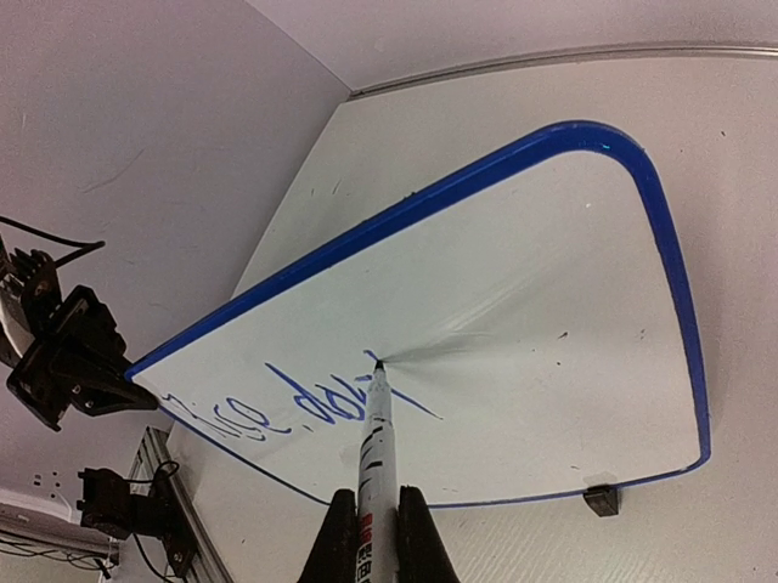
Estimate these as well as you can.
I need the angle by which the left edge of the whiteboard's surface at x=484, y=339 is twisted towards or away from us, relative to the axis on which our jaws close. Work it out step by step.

Normal (right, down, forward): [-0.20, 0.71, -0.67]
Line between the fingertips: [1.00, -0.01, 0.02]
Result: 13 degrees away

